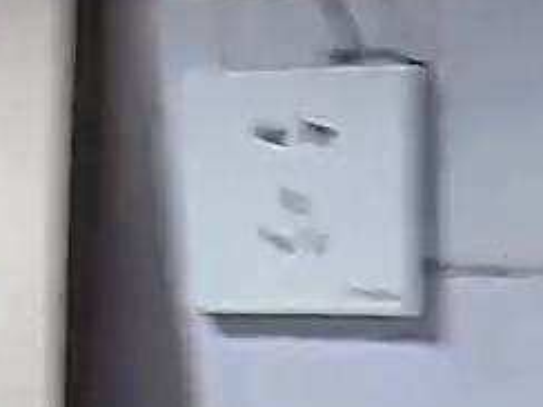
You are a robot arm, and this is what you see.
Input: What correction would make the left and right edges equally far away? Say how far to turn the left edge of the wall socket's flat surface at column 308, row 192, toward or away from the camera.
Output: turn it 26° toward the camera
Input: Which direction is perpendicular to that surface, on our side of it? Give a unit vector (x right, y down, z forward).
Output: [-0.46, 0.01, -0.89]
